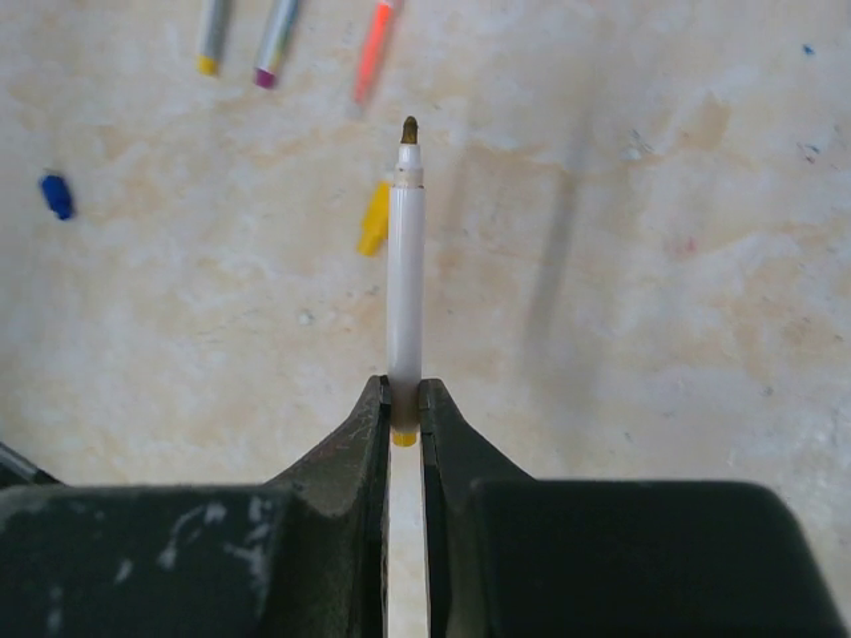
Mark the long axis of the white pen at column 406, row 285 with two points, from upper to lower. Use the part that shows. column 407, row 117 and column 406, row 445
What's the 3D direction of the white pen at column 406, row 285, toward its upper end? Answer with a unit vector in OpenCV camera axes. [0.01, -0.96, -0.28]
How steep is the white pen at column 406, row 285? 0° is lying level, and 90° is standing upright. 15 degrees
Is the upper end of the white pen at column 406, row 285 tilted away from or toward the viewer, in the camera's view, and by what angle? Toward by 14 degrees
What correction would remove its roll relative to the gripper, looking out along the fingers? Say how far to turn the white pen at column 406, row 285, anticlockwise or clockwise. 0 degrees
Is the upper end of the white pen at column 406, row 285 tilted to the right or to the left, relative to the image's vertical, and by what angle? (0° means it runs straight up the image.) 0 degrees
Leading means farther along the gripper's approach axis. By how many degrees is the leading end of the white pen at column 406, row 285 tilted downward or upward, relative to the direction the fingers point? Up by 57 degrees
